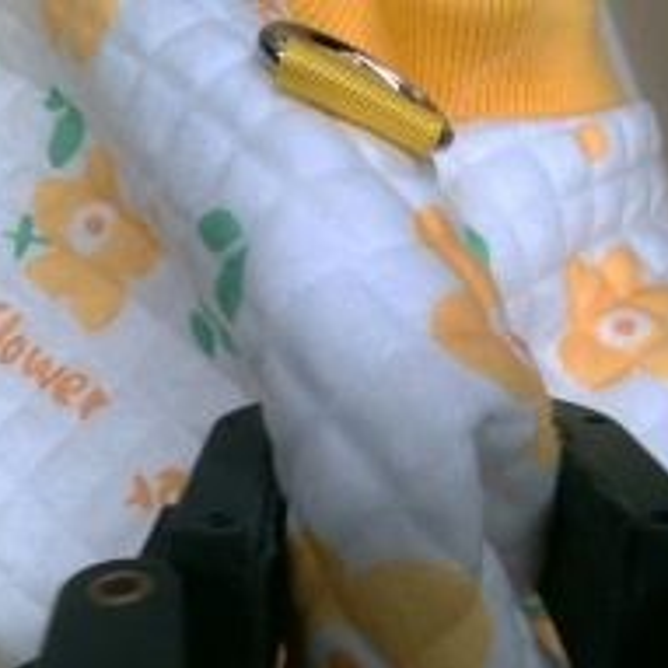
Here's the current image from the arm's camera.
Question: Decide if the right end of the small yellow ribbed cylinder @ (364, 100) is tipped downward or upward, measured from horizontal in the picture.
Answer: downward

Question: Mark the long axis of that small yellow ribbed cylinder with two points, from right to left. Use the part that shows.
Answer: (444, 143) and (281, 55)

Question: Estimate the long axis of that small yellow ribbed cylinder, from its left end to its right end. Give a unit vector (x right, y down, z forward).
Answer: [0.89, 0.45, 0.07]

